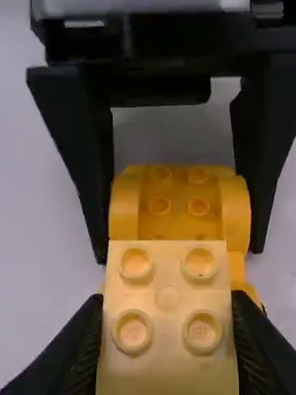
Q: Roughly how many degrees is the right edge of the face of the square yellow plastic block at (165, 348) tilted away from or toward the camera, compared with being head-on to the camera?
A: toward by 1 degree
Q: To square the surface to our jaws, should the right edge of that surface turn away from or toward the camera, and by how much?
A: turn it toward the camera by 1 degree
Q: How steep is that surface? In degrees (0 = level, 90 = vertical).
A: 2 degrees
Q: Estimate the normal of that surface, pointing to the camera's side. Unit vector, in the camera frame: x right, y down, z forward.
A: x=-0.05, y=-0.48, z=-0.88
